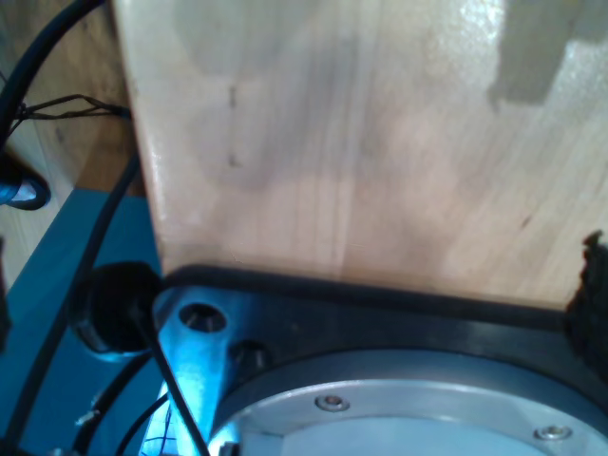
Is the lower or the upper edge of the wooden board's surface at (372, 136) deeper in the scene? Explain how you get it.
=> Normal (right, down, forward): (-0.11, 0.68, -0.72)
Result: Lower.
